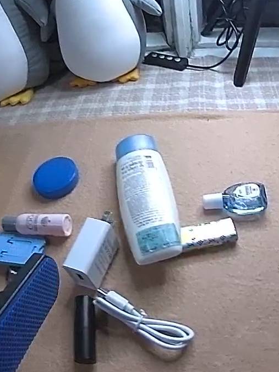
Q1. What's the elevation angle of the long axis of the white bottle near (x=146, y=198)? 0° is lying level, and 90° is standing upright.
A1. 1 degree

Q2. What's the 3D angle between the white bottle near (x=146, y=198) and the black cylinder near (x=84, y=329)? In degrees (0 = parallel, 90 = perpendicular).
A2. 7 degrees

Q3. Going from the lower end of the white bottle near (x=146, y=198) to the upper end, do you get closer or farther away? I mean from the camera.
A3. farther away

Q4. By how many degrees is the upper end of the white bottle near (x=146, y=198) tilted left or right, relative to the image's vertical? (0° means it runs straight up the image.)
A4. 11 degrees left

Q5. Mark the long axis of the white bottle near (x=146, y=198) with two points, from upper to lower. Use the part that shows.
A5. (x=134, y=135) and (x=159, y=261)

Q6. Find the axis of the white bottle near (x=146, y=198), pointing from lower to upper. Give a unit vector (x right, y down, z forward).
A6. (-0.13, -0.71, 0.69)

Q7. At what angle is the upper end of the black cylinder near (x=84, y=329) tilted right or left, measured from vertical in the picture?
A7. 1 degree left

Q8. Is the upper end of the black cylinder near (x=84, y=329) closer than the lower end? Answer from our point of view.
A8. no

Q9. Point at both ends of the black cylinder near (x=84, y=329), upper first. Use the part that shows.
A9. (x=84, y=295) and (x=85, y=363)

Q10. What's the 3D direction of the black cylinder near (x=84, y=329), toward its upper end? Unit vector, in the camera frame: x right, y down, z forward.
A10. (-0.04, -0.77, 0.63)

